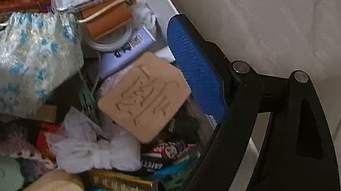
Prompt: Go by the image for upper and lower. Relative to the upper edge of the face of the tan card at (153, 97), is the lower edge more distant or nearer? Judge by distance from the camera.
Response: nearer

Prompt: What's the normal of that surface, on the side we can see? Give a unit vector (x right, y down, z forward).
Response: [0.08, -0.29, -0.95]

